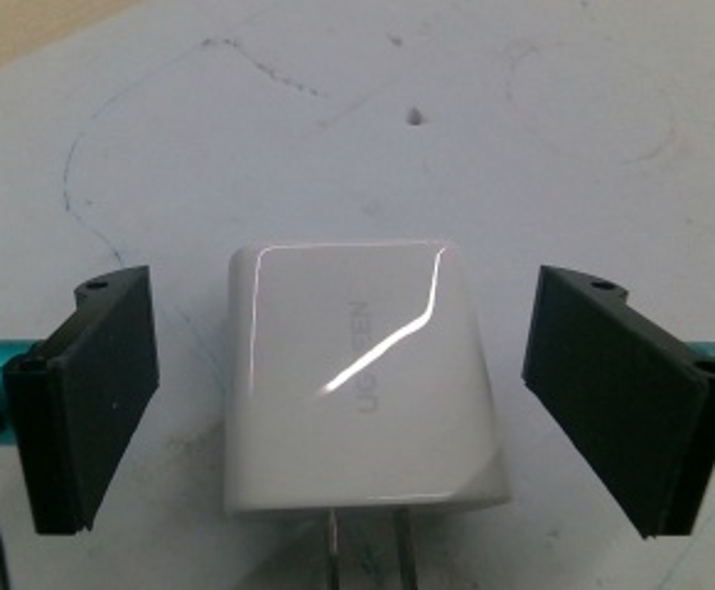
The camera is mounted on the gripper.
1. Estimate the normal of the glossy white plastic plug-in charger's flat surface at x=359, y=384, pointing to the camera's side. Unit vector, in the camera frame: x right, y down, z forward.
[0.13, -0.47, -0.87]
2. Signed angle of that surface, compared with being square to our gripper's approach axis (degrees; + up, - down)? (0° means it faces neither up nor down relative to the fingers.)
46
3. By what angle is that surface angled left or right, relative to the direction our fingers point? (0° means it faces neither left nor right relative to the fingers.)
2 degrees right.
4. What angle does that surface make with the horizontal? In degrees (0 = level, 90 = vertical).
1 degree.
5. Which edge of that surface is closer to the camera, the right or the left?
Left.
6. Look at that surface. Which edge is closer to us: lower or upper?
Lower.
